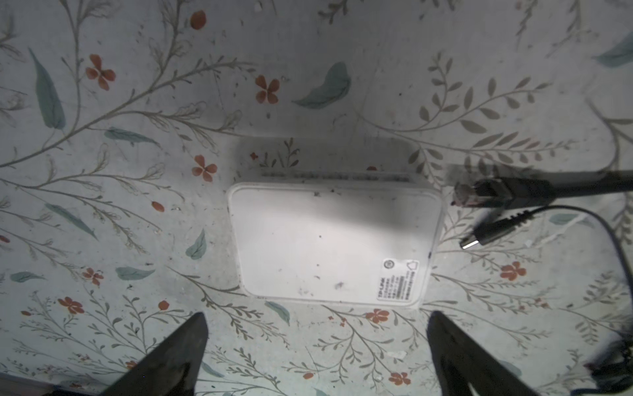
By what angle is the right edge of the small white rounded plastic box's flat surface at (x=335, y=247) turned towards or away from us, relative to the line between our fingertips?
towards by 5 deg

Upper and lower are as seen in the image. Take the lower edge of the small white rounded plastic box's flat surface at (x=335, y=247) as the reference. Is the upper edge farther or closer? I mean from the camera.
closer

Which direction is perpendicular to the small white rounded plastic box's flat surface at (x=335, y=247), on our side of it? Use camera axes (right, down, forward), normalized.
[-0.08, 0.43, -0.90]

